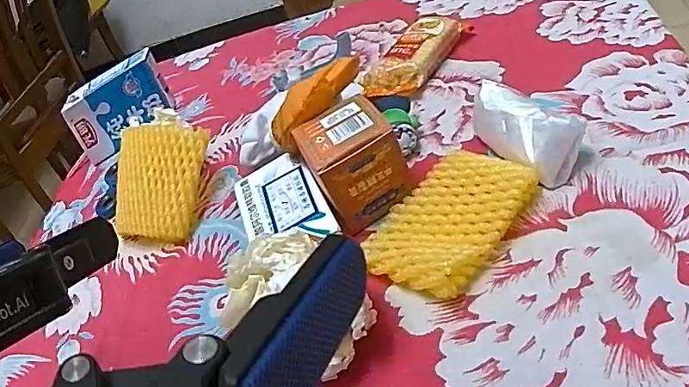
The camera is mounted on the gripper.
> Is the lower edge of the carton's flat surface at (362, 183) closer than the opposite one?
No.
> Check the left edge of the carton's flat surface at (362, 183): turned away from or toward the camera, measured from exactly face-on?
Toward.
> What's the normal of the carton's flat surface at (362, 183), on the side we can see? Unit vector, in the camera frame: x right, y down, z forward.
[0.38, 0.52, -0.76]
